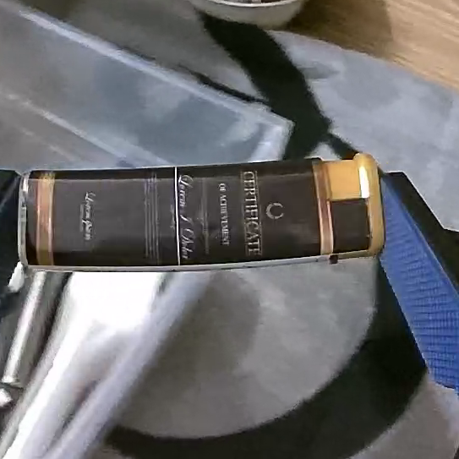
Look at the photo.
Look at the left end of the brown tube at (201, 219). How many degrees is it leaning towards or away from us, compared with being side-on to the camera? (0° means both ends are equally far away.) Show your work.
Ends: left (19, 218); right (382, 205)
Axis, right to left (right, down, forward): [-1.00, 0.05, -0.08]
Result: 2° towards
